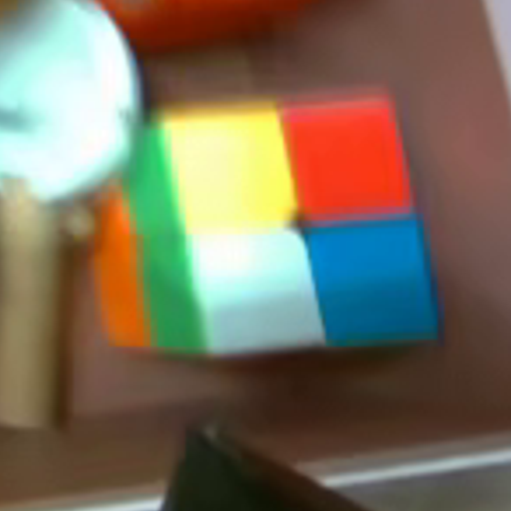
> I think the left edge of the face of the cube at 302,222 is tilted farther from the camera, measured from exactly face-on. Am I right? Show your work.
Normal (right, down, forward): (0.41, -0.03, -0.91)
Result: no
